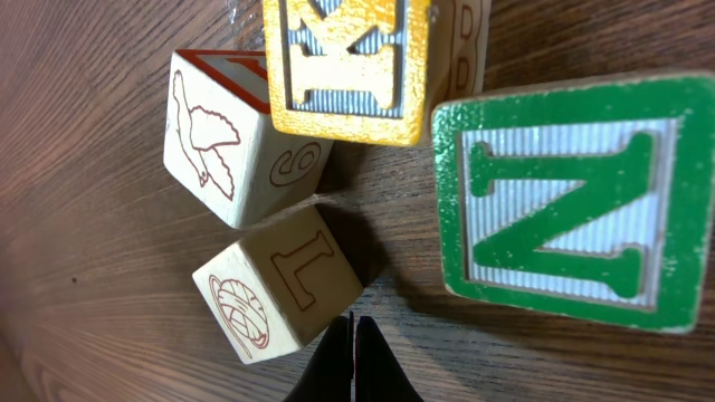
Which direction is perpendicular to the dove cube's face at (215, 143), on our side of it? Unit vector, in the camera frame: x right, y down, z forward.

[-0.53, 0.30, -0.79]

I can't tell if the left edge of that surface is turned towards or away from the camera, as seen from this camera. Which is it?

away

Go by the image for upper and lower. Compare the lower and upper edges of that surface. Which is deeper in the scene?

lower

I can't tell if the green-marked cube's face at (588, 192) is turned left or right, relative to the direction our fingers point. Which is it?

left

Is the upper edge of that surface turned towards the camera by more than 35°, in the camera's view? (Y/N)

N

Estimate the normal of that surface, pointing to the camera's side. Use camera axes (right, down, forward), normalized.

[-0.53, 0.31, -0.79]

